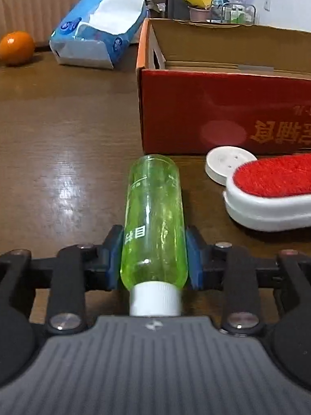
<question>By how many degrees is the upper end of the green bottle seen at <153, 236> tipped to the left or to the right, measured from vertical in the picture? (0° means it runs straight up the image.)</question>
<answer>0 deg</answer>
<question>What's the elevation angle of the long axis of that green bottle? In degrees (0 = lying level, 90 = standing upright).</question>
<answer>0 deg</answer>
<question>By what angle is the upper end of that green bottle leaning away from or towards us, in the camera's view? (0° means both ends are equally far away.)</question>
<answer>away from us by 43 deg</answer>
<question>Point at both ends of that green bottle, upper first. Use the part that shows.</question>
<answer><153, 155> and <154, 316></answer>
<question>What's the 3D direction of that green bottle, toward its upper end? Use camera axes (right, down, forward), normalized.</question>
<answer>x=-0.01, y=-0.70, z=0.71</answer>
